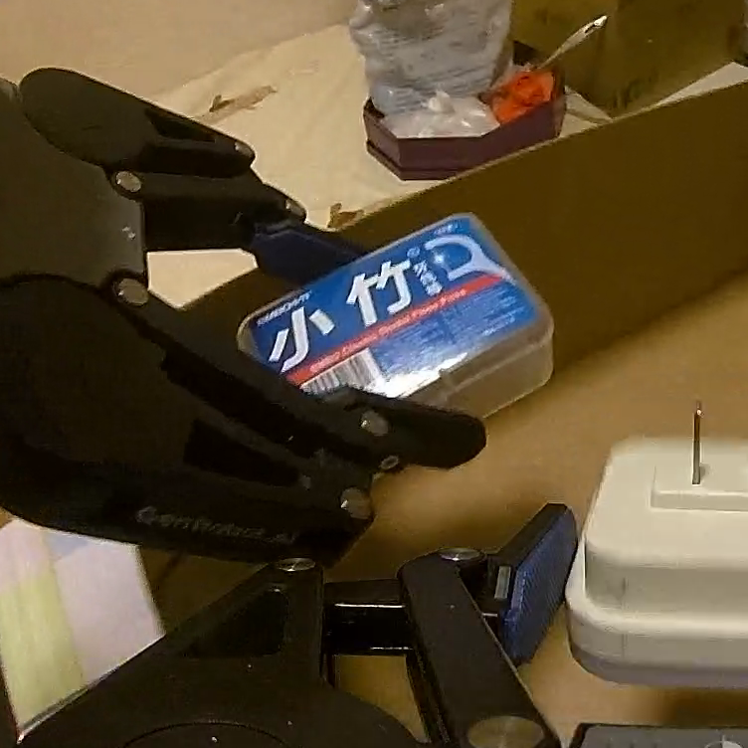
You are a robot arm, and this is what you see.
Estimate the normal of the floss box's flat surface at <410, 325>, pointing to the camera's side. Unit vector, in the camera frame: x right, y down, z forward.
[-0.21, -0.56, -0.80]
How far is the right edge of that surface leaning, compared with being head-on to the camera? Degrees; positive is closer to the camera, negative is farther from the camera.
12
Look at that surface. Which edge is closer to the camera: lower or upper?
the lower edge
